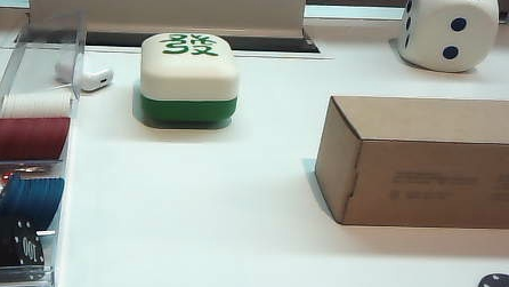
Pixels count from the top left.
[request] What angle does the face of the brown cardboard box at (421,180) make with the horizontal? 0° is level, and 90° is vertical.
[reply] 88°
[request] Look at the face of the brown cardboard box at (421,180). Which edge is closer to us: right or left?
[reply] left
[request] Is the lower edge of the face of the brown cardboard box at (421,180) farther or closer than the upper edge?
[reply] farther
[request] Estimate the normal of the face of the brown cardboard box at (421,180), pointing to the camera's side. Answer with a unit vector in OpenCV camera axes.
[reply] (0.17, 0.49, -0.86)
